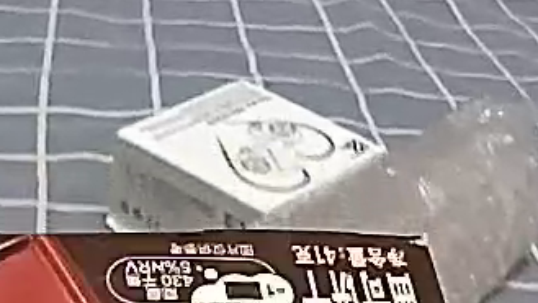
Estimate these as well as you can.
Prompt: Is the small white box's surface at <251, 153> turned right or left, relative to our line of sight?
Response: right

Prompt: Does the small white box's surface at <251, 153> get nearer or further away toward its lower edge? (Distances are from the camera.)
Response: nearer

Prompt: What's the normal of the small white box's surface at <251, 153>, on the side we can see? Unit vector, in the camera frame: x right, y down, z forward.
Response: [0.13, -0.86, -0.49]

